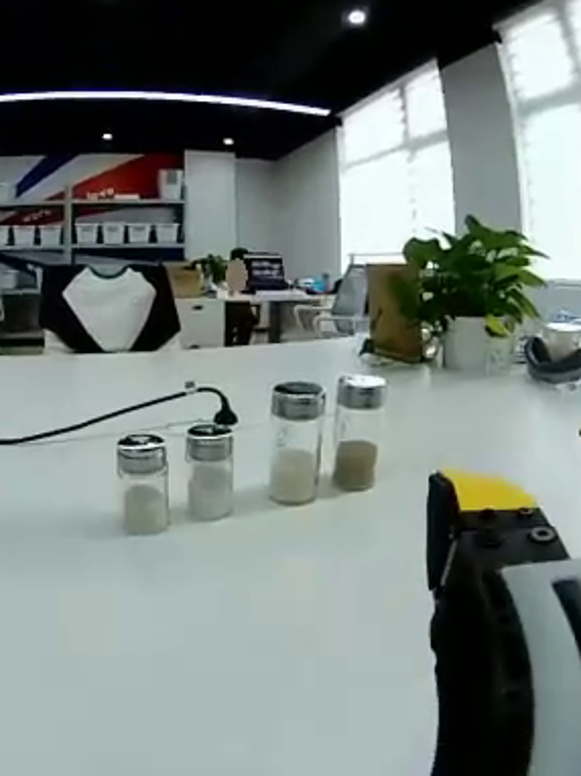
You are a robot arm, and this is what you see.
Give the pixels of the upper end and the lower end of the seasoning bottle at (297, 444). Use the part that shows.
(298, 382) and (293, 505)
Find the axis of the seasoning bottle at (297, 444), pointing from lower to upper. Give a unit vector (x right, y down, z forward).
[0.01, -0.96, -0.29]
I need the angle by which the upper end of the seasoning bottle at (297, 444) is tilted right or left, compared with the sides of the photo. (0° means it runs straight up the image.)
right by 2°
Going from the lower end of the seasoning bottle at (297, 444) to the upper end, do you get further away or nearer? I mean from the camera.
nearer
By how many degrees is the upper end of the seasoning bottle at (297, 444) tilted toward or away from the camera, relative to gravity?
toward by 1°
